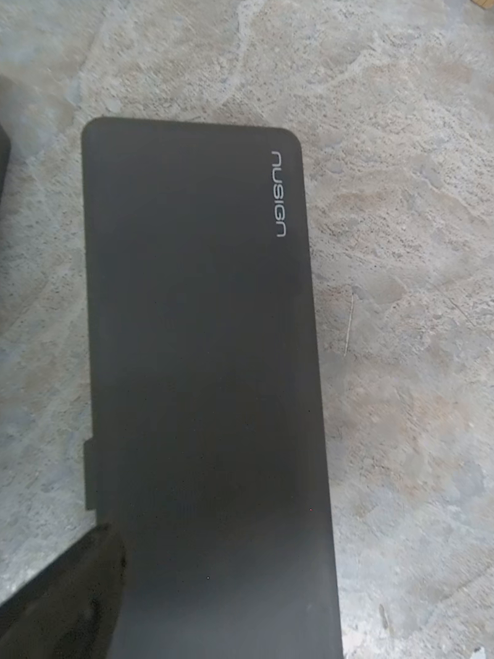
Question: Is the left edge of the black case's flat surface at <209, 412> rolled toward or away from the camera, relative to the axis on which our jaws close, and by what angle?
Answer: 18 degrees toward the camera.

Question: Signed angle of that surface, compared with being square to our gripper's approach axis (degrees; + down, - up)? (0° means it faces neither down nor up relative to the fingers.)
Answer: -33

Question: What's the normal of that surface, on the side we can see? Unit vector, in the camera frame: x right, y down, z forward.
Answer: x=0.14, y=-0.05, z=-0.99

